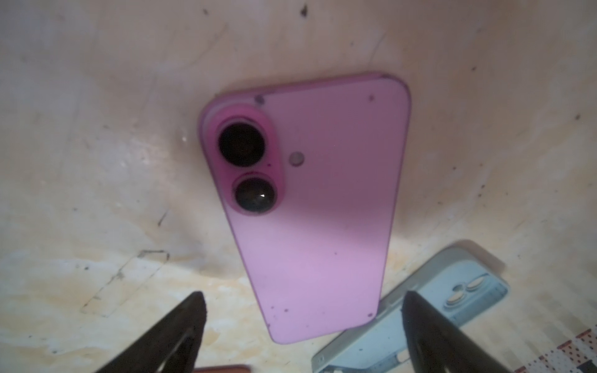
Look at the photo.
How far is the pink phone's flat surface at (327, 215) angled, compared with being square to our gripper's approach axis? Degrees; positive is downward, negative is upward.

5

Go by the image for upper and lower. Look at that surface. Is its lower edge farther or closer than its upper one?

Farther

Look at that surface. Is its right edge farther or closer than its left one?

Farther

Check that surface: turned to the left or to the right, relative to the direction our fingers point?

Right

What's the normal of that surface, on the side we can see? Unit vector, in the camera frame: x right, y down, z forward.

x=0.18, y=0.52, z=-0.84

